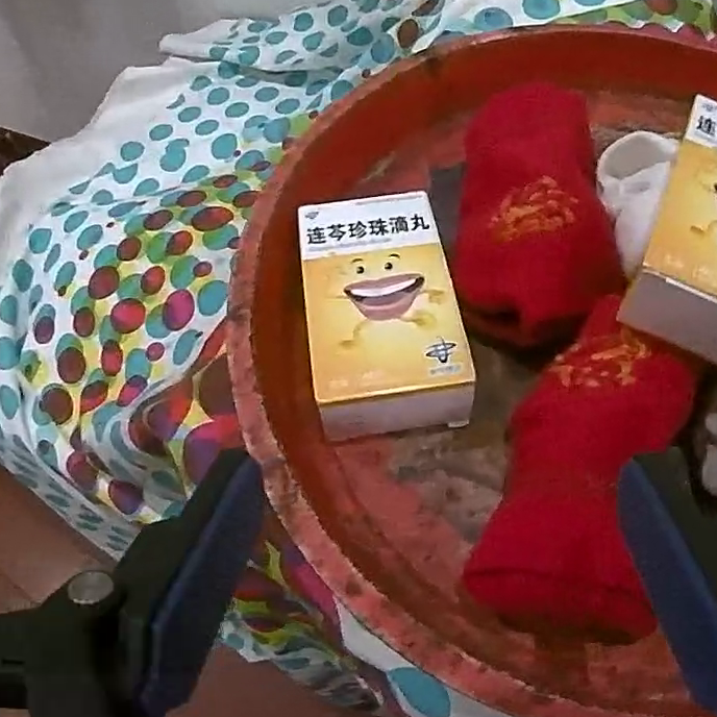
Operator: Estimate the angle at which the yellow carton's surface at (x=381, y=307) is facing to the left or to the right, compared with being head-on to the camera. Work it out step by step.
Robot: Normal (right, down, forward): (-0.07, -0.50, -0.86)
Result: 3° to the left.
